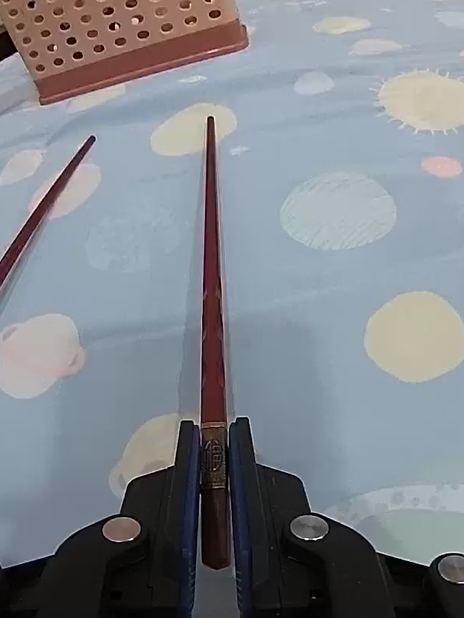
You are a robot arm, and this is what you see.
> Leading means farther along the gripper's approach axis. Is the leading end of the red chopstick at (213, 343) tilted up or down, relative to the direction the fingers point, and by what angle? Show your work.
Ends: upper (210, 117); lower (216, 568)
Axis, lower to upper (right, down, forward): [-0.04, -0.68, 0.73]
Fingers: [-0.03, -0.23, 0.97]
Result: 29° up
